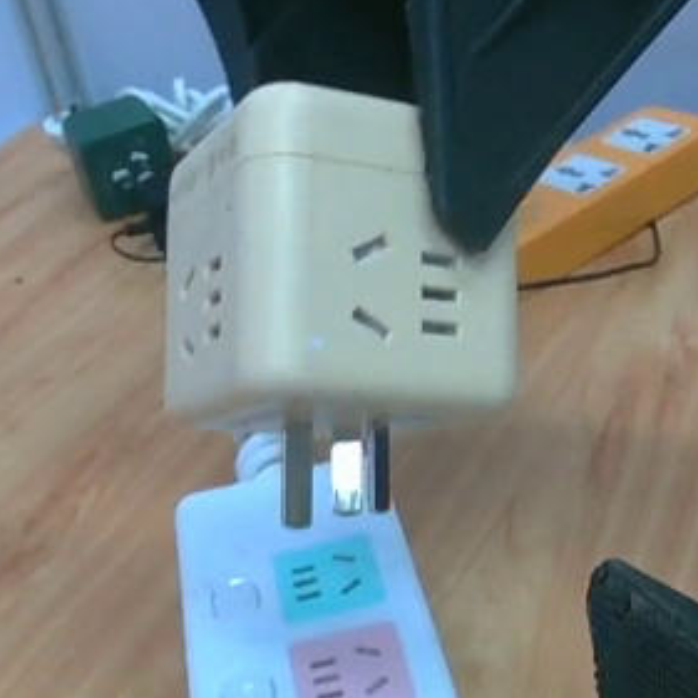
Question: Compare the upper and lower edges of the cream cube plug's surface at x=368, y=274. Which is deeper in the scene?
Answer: Upper.

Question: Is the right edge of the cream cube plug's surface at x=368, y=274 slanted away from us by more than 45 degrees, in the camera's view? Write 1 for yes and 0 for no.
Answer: 0

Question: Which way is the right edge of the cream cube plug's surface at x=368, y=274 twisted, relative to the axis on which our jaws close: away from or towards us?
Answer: Away.

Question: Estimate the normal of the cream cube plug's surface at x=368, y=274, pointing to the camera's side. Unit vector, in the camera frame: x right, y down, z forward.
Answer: [0.36, -0.18, -0.91]

